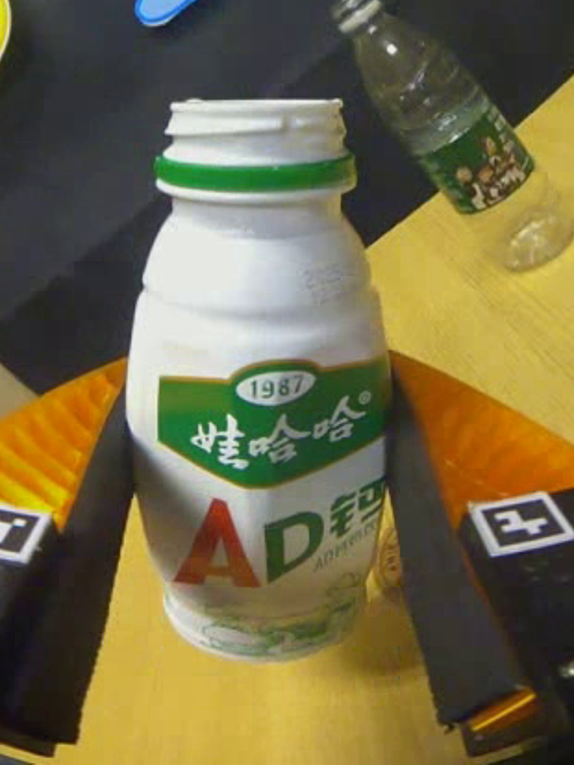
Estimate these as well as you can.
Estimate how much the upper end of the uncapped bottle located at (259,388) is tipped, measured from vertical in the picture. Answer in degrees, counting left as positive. 3
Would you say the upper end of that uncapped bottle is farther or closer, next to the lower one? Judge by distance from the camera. Closer
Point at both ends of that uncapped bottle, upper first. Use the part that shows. (245,99) and (279,662)
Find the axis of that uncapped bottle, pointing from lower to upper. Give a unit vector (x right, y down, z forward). x=-0.04, y=-0.93, z=-0.35
